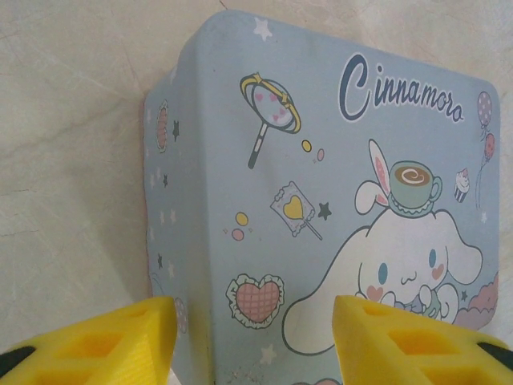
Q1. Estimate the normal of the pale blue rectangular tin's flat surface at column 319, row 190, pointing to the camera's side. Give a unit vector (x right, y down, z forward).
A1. (0.55, 0.03, -0.84)

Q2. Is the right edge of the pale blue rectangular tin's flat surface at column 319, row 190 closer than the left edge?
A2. no

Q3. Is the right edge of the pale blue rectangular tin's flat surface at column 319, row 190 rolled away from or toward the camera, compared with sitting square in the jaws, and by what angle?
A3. away from the camera by 32°

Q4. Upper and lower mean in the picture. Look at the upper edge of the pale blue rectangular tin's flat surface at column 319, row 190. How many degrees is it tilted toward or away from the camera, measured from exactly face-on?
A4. toward the camera by 2°

